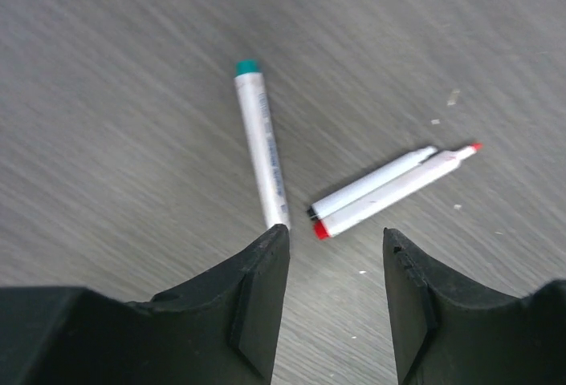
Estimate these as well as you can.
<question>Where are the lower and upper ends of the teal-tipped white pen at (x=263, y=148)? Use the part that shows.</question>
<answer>(x=279, y=230) and (x=245, y=60)</answer>
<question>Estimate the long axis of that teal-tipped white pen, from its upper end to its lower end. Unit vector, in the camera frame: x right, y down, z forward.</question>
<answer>(0.19, 0.96, 0.21)</answer>
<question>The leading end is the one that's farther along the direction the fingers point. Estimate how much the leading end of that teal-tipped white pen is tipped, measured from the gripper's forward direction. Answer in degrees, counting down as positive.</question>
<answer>-54</answer>
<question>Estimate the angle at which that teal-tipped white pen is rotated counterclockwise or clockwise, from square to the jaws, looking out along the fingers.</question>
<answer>10 degrees counterclockwise</answer>
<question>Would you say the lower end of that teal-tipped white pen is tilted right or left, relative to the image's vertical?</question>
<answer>Right</answer>
